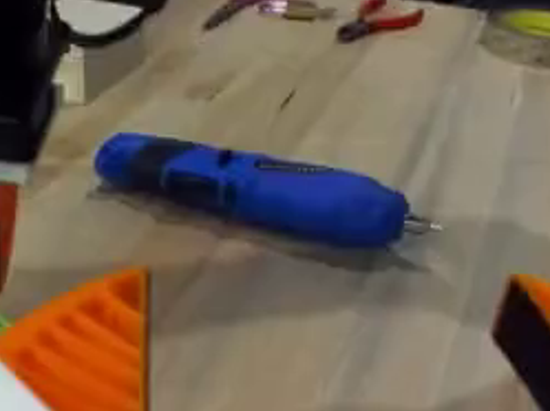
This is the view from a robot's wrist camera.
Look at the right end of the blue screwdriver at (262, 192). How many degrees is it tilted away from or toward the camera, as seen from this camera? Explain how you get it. Ends: right (438, 235); left (96, 152)
Axis, left to right (right, down, forward): x=0.94, y=0.24, z=-0.25
Result: 16 deg toward the camera
